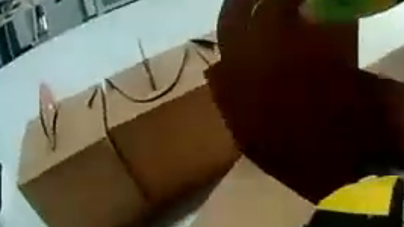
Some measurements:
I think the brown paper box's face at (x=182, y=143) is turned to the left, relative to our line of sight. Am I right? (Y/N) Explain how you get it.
Normal (right, down, forward): x=0.37, y=0.40, z=-0.84
Result: N
